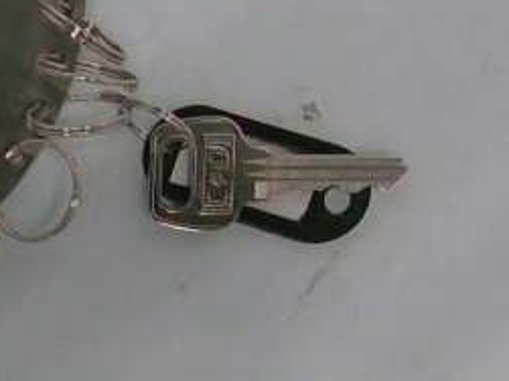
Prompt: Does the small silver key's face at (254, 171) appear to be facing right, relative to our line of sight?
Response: Yep.

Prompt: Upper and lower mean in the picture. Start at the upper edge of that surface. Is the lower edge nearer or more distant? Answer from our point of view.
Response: Nearer.

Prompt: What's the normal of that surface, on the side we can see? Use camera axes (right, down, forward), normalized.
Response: x=0.36, y=-0.11, z=-0.93

